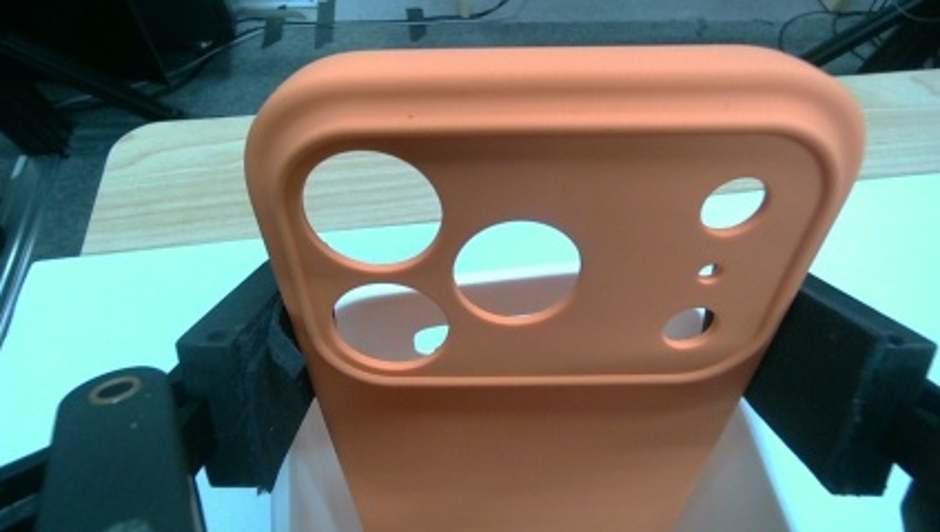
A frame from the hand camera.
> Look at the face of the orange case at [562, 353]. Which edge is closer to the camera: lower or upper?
Upper.
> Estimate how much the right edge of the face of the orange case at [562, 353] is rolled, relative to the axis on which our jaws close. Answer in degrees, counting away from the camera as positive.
0
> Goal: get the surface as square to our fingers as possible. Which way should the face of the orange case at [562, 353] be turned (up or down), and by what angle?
Turn it 16 degrees up.
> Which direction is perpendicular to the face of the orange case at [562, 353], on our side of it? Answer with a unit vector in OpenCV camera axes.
[0.00, 0.55, -0.83]
